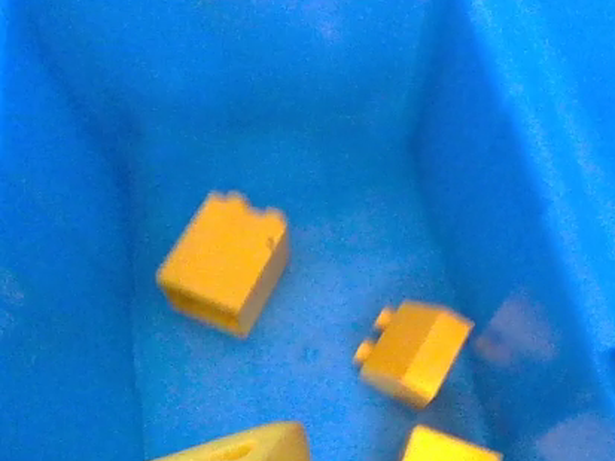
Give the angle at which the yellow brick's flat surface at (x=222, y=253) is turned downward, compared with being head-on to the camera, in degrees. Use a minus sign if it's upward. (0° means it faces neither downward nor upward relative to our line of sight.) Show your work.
Normal (right, down, forward): [0.03, -0.41, -0.91]
Result: -22

